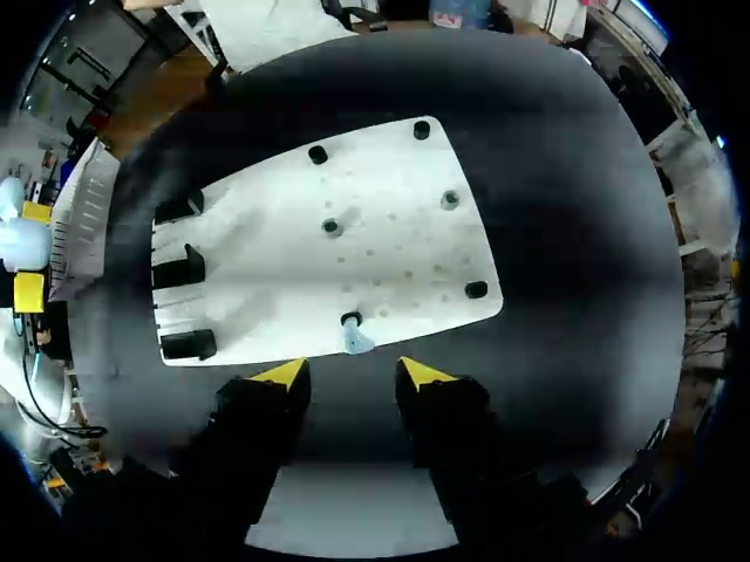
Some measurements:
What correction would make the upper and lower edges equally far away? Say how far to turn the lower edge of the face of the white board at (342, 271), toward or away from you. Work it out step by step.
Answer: Normal (right, down, forward): [-0.07, -0.08, -0.99]
Result: Turn it away from me by 7°.
